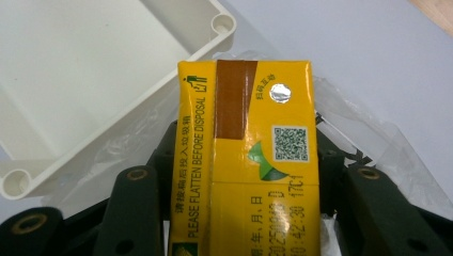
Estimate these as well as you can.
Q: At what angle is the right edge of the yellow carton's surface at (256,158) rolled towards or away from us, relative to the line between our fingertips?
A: 2 degrees towards.
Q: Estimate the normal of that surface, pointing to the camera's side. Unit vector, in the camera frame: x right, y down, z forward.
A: (-0.02, -0.23, -0.97)
